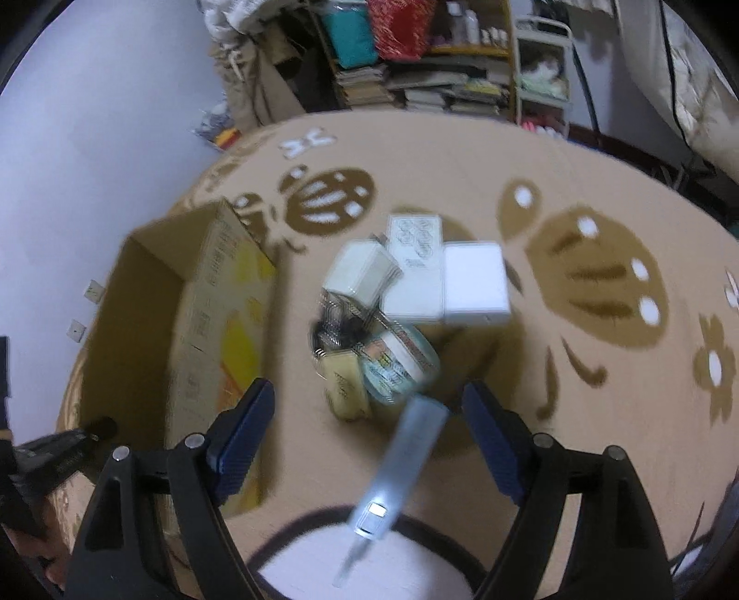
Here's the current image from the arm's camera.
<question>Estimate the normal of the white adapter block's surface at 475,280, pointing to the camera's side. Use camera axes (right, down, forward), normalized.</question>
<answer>[-0.31, -0.43, -0.85]</answer>
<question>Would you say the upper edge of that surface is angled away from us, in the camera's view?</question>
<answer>Yes</answer>
